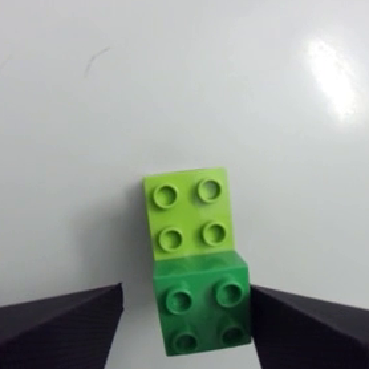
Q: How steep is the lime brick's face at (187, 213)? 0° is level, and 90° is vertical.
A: 4 degrees.
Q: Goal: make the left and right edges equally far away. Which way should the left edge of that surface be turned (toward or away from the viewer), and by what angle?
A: Turn it away from the viewer by 6 degrees.
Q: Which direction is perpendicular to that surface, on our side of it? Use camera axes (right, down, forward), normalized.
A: (0.09, -0.02, -1.00)
